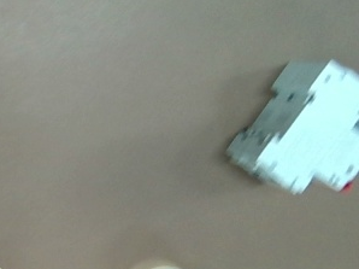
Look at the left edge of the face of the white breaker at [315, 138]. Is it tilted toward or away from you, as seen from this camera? toward
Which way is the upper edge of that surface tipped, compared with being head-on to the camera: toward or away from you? toward
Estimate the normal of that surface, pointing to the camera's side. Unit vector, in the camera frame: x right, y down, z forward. [0.45, 0.16, -0.88]
